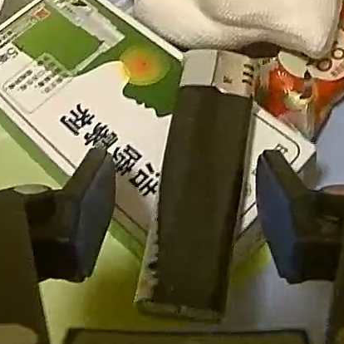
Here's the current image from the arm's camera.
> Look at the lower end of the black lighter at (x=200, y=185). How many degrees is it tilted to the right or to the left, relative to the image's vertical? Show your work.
Ends: lower (x=172, y=317); upper (x=227, y=51)
Result: To the left by 12 deg.
